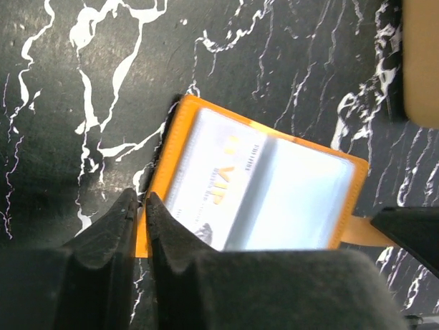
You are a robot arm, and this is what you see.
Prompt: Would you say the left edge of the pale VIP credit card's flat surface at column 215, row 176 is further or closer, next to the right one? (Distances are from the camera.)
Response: closer

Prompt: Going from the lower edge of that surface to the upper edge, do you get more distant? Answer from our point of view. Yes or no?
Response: no

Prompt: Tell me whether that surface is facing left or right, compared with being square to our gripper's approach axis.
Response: right

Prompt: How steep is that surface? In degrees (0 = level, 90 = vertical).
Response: 3°

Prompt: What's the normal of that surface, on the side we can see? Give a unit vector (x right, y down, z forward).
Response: [0.57, 0.24, -0.79]

